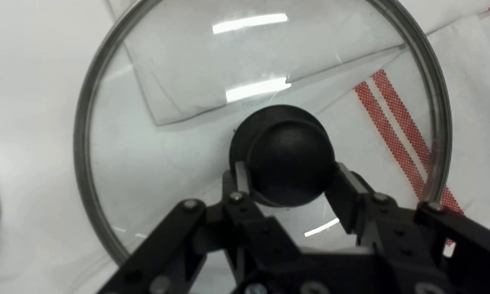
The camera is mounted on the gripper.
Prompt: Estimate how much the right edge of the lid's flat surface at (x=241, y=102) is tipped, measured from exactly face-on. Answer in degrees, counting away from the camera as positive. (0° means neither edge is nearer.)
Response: 6

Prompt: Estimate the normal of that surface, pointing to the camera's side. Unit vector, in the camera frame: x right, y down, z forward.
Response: (0.12, 0.12, -0.99)

